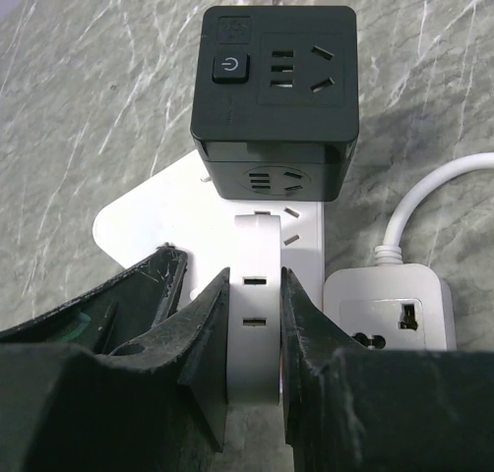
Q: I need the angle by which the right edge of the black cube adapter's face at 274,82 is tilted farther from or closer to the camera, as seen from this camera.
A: 7° closer to the camera
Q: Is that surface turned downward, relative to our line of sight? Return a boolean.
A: false
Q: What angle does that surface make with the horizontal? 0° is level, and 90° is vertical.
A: 25°
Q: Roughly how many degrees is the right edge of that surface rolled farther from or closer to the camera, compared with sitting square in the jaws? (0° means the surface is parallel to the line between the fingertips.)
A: 5° closer to the camera
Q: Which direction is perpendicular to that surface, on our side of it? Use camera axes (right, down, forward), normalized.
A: [-0.17, -0.23, -0.96]
